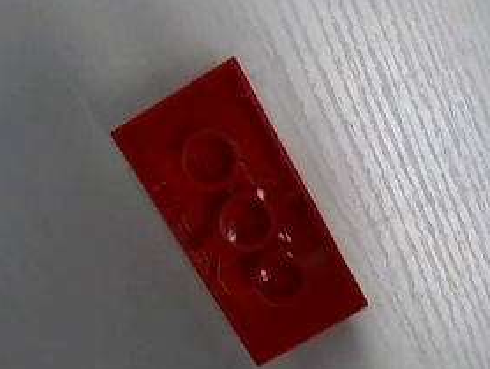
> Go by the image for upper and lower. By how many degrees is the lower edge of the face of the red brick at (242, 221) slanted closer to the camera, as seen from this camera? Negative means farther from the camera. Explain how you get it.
Normal (right, down, forward): x=0.00, y=0.08, z=-1.00
Result: -8
